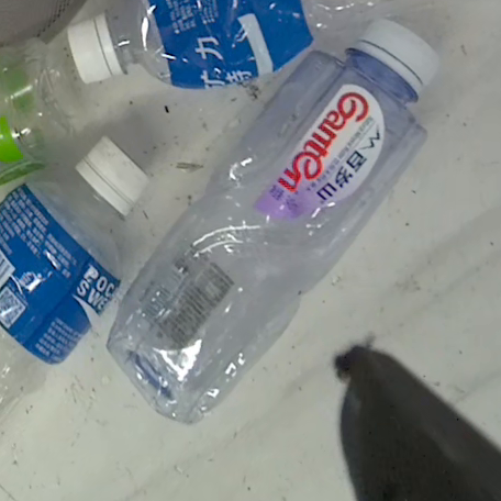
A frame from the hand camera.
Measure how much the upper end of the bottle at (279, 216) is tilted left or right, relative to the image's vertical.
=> 36° right
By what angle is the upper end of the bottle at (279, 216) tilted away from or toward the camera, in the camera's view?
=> 0°
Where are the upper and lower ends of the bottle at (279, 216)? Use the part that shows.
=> (412, 32) and (147, 399)
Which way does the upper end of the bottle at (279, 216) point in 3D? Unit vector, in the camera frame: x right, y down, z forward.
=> x=0.62, y=-0.78, z=-0.05
